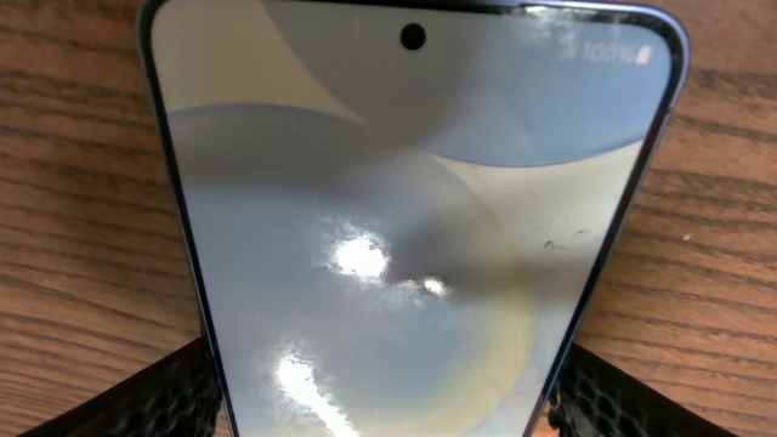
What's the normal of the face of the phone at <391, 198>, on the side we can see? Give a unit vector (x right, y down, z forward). x=-0.02, y=0.48, z=-0.88
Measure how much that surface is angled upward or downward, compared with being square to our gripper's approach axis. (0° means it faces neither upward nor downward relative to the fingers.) 3 deg down
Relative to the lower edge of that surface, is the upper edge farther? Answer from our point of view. no
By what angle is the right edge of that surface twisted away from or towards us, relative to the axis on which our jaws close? 1 deg towards
